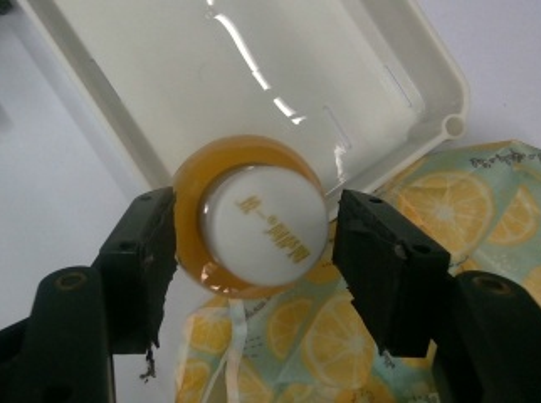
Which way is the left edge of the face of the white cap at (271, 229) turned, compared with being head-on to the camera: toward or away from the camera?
toward
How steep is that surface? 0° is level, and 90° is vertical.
4°
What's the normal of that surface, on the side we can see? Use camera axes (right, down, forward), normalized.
[0.25, 0.06, -0.97]
